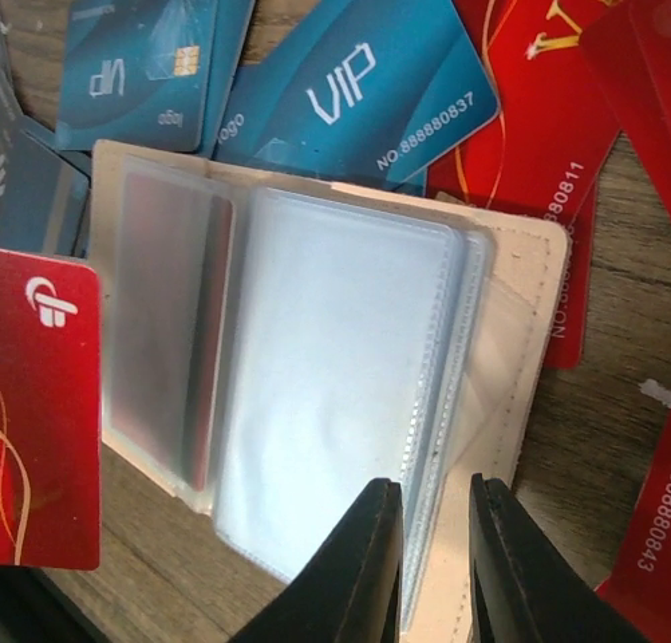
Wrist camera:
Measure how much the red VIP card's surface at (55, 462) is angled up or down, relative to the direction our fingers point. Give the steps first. Normal (right, down, forward): x=-0.14, y=0.33, z=-0.93
Fingers: x=0.17, y=-0.42, z=0.89
Result: 6° up.
